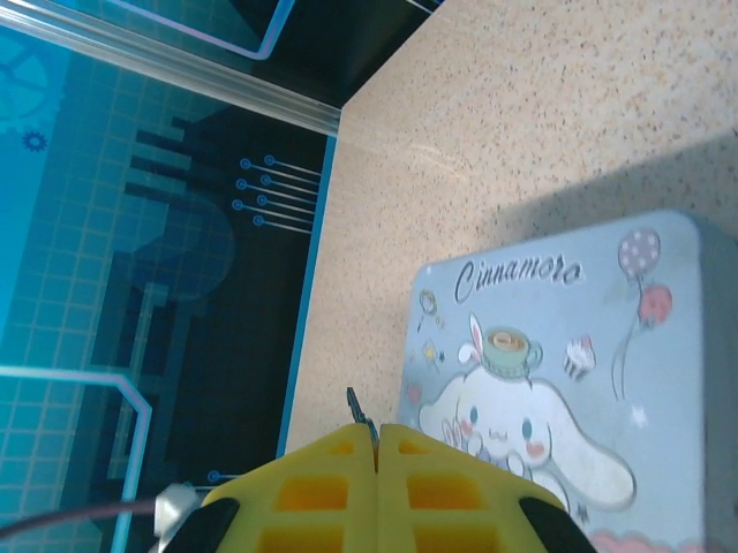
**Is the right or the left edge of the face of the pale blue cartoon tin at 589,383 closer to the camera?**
The right edge

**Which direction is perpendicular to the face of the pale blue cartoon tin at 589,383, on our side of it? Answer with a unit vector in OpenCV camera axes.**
(-0.89, -0.18, -0.41)

